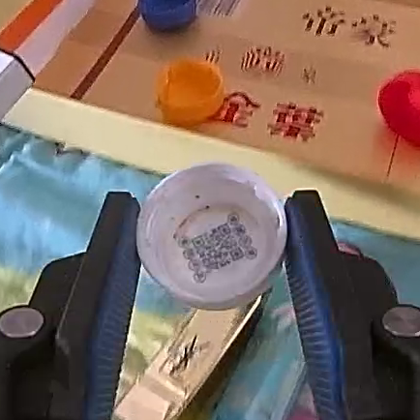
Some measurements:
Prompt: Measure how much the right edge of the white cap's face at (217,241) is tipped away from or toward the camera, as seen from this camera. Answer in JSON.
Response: {"direction": "toward", "degrees": 7}

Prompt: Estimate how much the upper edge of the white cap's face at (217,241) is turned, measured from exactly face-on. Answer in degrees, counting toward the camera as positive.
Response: -9

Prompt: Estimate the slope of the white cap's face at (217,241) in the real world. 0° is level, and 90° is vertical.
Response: 23 deg

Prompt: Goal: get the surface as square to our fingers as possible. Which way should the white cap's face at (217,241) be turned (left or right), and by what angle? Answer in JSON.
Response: {"turn": "right", "degrees": 10}

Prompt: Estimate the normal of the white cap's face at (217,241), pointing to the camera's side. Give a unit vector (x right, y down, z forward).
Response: x=-0.14, y=-0.20, z=-0.97

